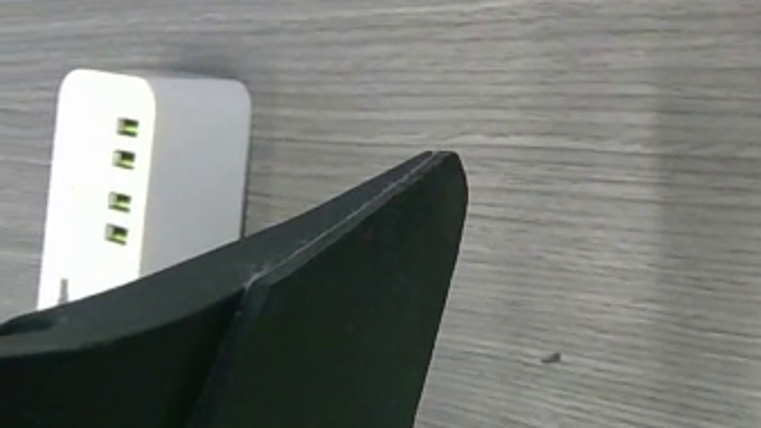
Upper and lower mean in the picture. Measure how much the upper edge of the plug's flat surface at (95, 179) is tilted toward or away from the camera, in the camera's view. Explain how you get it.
Normal (right, down, forward): [-0.73, 0.08, -0.68]
Result: Toward the camera by 4 deg

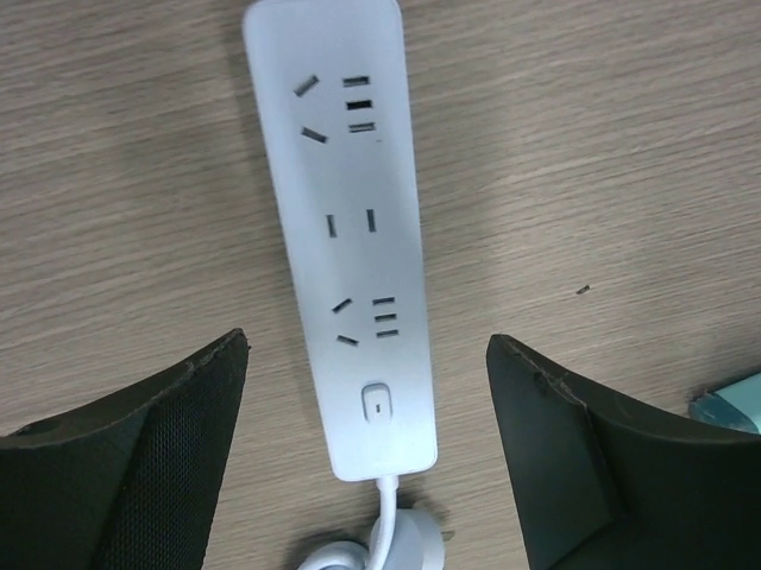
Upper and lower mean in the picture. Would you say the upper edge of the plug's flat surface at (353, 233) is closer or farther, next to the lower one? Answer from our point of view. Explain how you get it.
Normal (right, down, forward): [0.08, 0.38, -0.92]
Result: Closer

